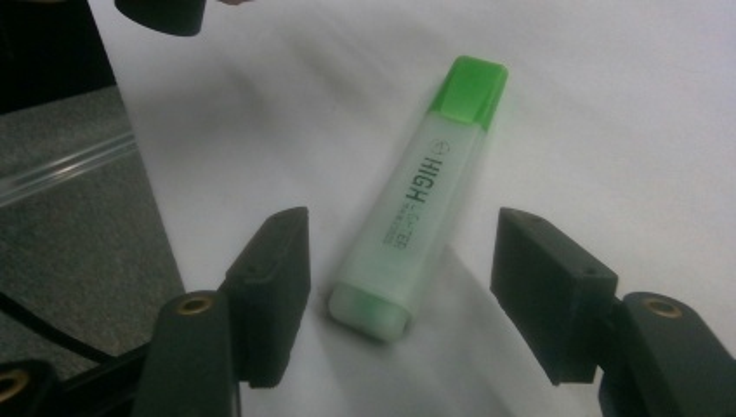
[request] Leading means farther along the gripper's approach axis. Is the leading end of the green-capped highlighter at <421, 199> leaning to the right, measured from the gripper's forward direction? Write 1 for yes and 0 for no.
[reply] 1
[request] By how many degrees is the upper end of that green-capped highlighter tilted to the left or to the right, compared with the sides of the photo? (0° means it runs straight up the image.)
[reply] Right by 24 degrees.
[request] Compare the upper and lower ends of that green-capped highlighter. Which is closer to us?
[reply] Lower.
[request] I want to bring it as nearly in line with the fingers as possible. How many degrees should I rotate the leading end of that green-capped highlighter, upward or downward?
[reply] Turn it down by 38 degrees.
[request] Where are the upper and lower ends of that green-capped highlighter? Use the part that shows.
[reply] <484, 59> and <360, 331>
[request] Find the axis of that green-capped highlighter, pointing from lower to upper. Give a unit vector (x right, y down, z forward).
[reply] [0.41, -0.75, 0.52]
